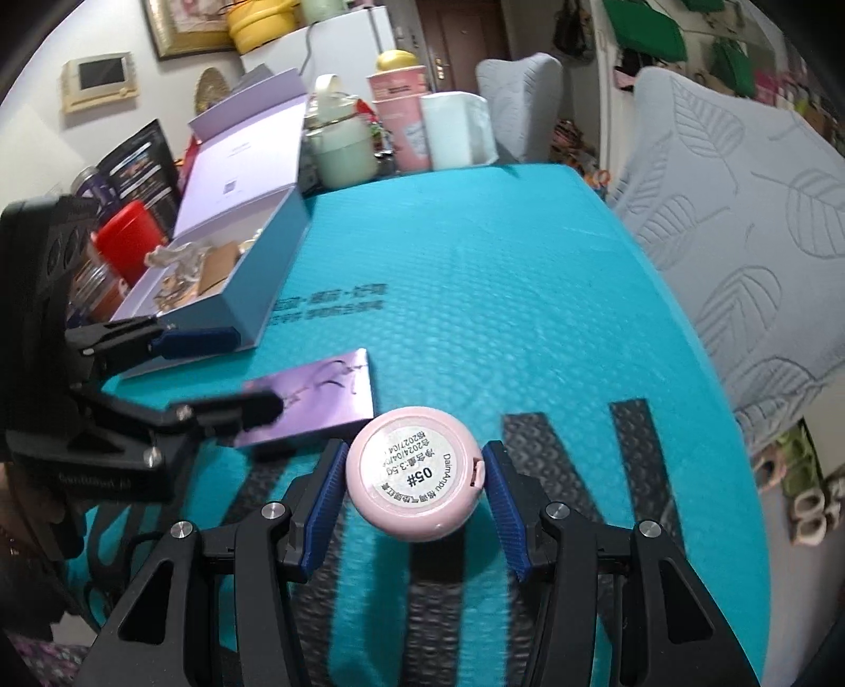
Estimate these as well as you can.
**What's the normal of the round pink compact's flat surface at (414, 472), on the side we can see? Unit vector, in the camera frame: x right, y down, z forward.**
(-0.09, -0.65, -0.75)

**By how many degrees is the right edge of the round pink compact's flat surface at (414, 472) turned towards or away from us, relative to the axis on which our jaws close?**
Towards by 6°.

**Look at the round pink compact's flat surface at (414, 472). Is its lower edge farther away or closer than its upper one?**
Closer.

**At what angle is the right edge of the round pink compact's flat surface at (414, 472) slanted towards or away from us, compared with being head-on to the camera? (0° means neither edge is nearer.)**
Towards by 7°.

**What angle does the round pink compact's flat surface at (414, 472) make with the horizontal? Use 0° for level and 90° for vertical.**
6°.

